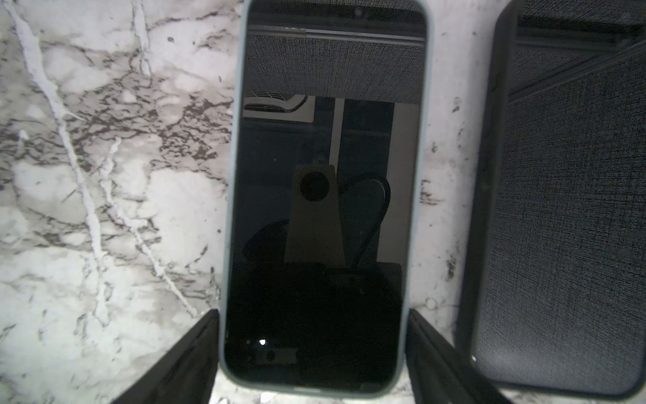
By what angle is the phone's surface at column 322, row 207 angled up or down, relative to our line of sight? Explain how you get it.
Normal (right, down, forward): [0.03, 0.04, -1.00]
Result: 4 degrees down.
